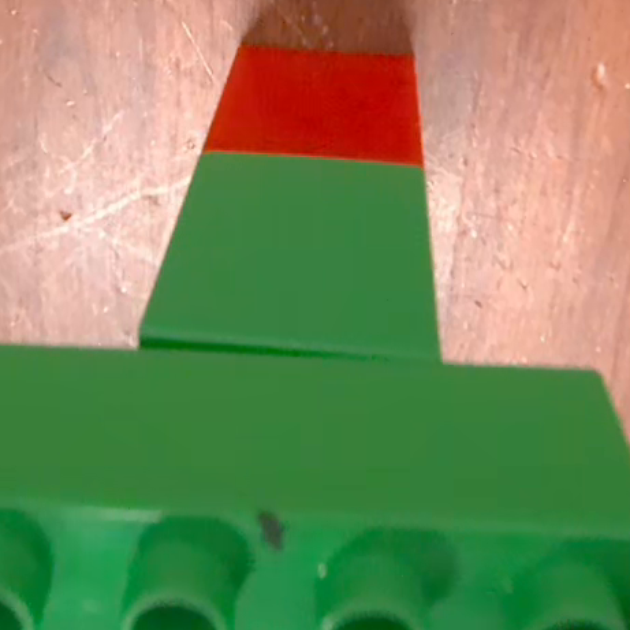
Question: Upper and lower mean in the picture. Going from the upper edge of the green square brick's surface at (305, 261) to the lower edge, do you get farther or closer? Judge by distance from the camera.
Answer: closer

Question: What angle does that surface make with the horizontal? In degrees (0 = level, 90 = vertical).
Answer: 88 degrees

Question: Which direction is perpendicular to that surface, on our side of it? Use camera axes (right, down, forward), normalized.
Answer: [0.06, -0.78, -0.62]

